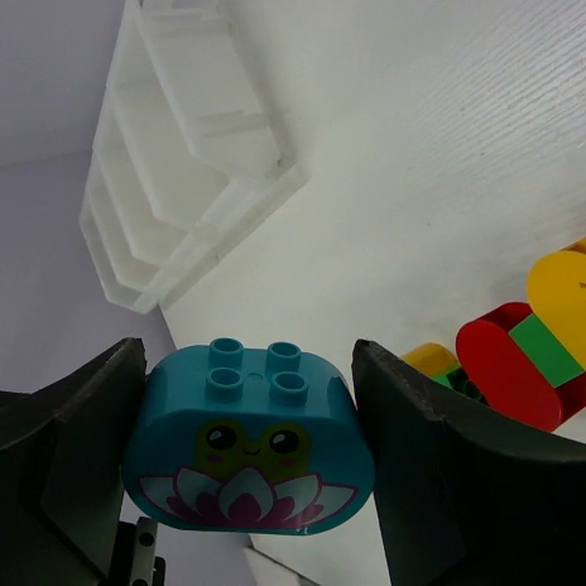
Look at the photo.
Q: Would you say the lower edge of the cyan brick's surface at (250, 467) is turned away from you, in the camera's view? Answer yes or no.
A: yes
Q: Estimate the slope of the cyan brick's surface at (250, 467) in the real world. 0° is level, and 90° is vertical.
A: 59 deg
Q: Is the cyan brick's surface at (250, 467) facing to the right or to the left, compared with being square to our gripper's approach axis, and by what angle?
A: 2 deg right
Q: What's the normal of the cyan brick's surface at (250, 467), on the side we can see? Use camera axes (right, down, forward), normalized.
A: (0.09, 0.43, -0.90)
